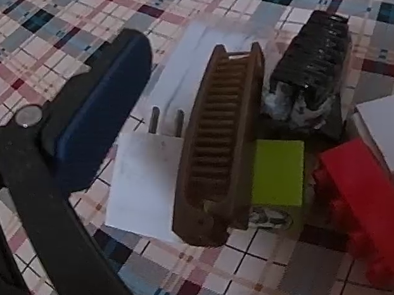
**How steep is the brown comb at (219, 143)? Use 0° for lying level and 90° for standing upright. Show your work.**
Ends: upper (242, 38); lower (199, 247)
Axis, lower to upper (right, down, forward): [0.22, -0.84, 0.49]
Up: [-0.20, -0.51, -0.84]
Result: 2 degrees

